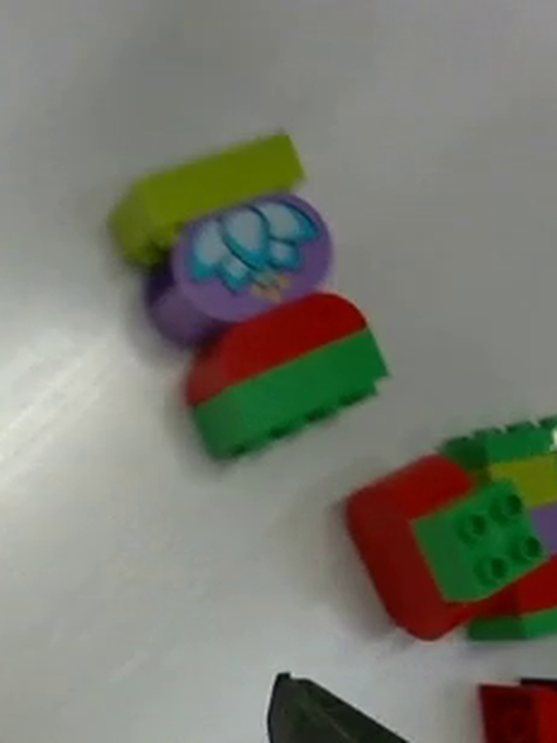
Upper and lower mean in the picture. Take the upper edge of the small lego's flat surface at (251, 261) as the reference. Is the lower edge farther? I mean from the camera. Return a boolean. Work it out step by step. Normal (right, down, forward): [0.46, -0.25, -0.85]
Result: false
